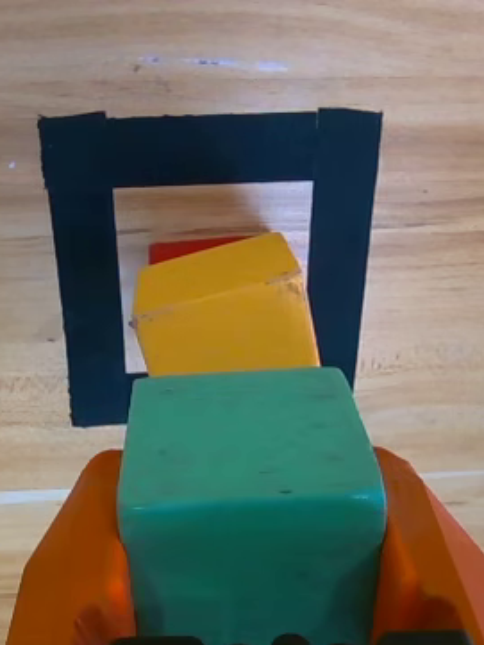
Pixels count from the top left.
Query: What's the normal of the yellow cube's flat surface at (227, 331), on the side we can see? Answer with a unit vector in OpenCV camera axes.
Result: x=0.07, y=0.29, z=-0.95
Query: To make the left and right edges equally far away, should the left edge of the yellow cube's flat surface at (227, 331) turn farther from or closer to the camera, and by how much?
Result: Turn it farther from the camera by 3°
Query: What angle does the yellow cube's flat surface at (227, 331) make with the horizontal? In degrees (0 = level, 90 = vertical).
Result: 4°
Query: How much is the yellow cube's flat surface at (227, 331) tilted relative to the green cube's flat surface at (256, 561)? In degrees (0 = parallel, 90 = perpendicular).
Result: 9°
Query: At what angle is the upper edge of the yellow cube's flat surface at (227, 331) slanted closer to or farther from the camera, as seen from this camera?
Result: Closer by 18°
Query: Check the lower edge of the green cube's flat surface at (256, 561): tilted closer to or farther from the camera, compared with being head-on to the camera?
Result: Farther
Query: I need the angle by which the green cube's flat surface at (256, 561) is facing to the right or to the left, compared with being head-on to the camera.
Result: Right by 6°
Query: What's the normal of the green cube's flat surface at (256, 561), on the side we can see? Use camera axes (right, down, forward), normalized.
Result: x=0.07, y=0.43, z=-0.90
